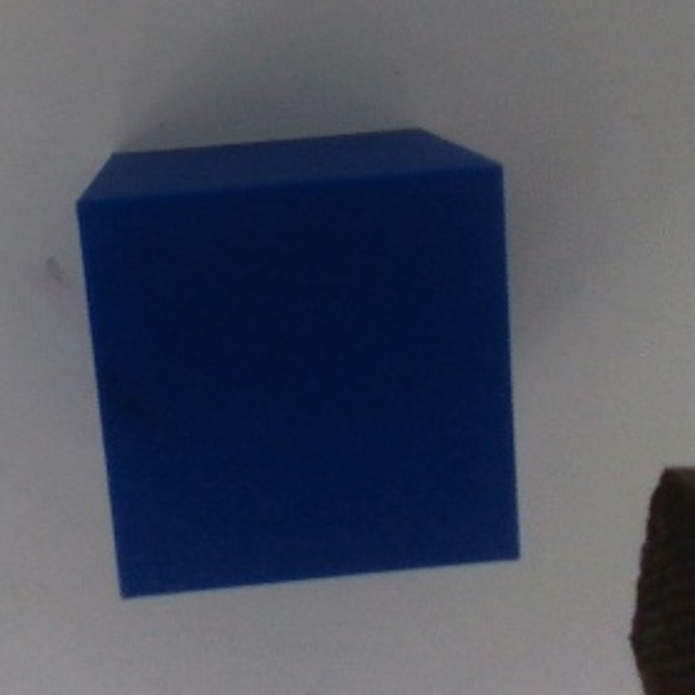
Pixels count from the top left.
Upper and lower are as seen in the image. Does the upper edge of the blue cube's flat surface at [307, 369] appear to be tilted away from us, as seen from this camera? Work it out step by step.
Normal (right, down, forward): [0.13, 0.22, -0.97]
Result: no
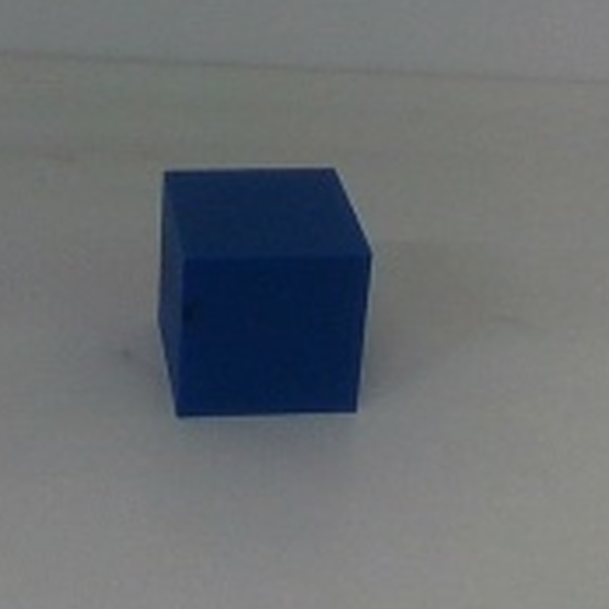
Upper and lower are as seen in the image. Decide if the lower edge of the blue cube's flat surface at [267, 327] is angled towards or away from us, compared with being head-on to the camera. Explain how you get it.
Normal (right, down, forward): [0.17, 0.57, -0.81]
Result: away
